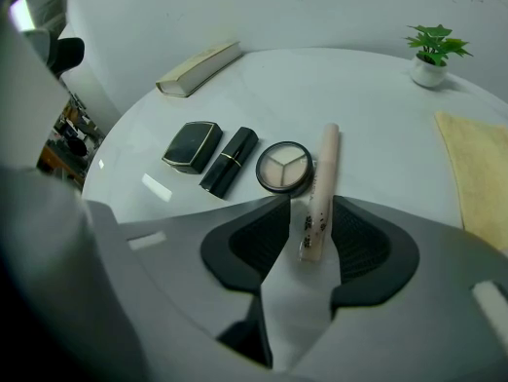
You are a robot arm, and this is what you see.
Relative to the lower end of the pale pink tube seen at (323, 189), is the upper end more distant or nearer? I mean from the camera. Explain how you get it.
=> Ends: upper (332, 123); lower (309, 261)
Axis, lower to upper (right, down, forward): x=0.35, y=-0.92, z=0.16
Result: more distant
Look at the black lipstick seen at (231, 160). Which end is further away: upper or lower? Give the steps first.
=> Ends: upper (252, 130); lower (210, 193)
Axis, lower to upper (right, down, forward): x=0.46, y=-0.88, z=0.09
Result: the upper end
